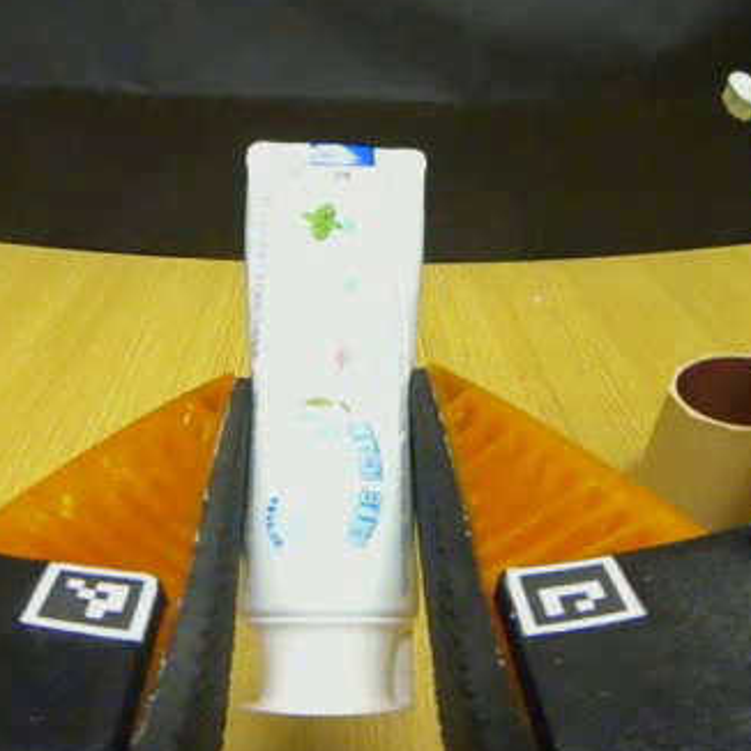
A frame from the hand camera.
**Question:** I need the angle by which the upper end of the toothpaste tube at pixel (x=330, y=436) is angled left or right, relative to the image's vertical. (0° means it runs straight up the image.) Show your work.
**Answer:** Ends: upper (x=334, y=143); lower (x=325, y=718)
Result: right by 1°

